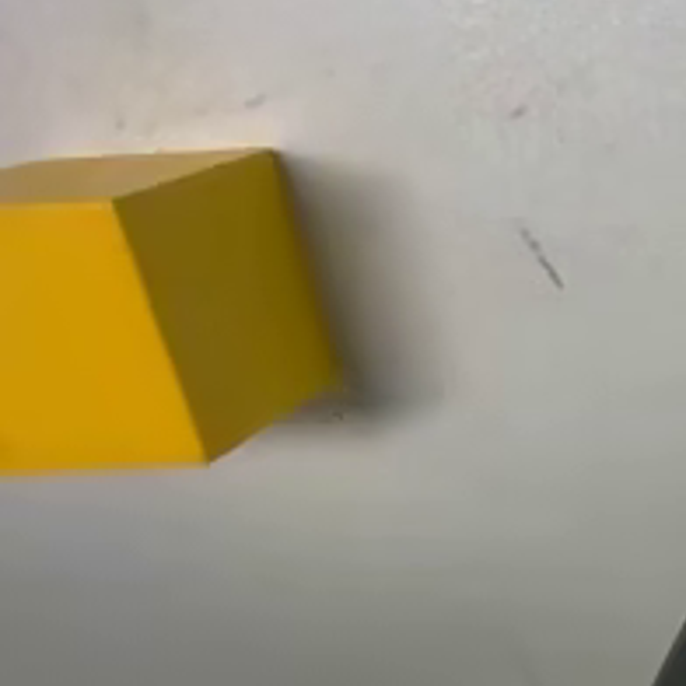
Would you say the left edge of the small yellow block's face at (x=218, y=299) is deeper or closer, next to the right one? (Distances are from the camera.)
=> Closer
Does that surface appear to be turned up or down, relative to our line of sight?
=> Up
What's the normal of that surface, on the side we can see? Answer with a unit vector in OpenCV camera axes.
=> (0.88, -0.09, -0.46)
